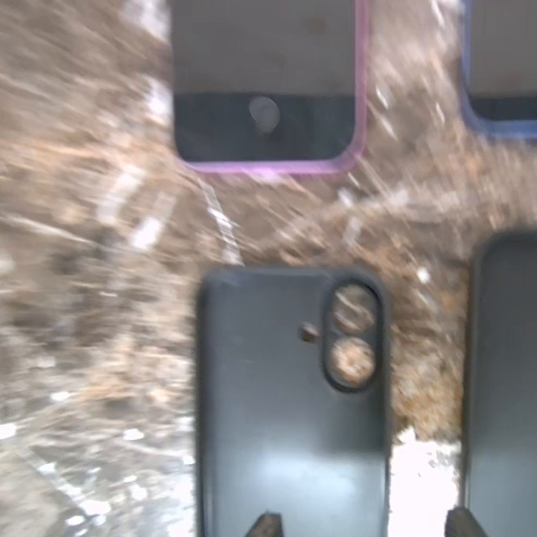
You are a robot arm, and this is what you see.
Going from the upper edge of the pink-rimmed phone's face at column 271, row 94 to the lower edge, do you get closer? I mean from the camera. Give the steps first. Normal (right, down, forward): [-0.32, -0.07, -0.95]
Result: Yep
